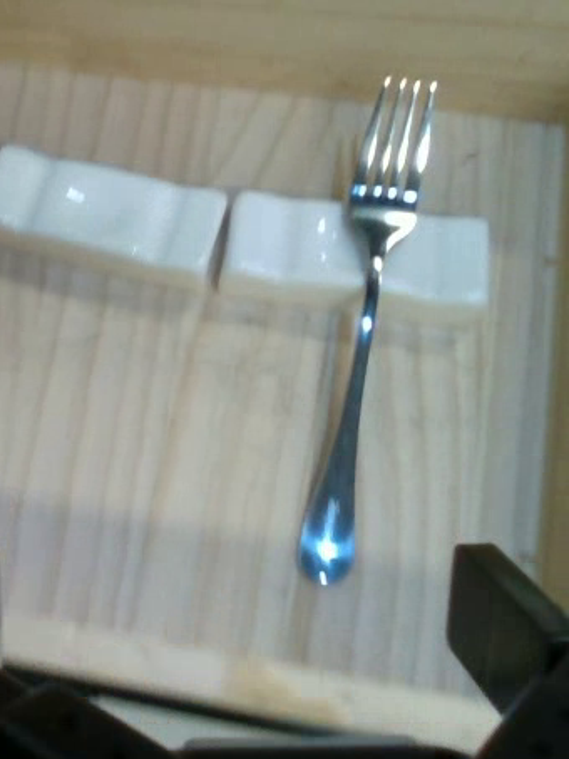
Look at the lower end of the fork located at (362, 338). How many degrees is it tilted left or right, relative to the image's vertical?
10° left

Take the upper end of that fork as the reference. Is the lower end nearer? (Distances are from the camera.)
yep

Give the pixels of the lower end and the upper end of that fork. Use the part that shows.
(321, 584) and (408, 78)

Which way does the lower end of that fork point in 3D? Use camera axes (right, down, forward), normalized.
(-0.16, 0.98, -0.11)

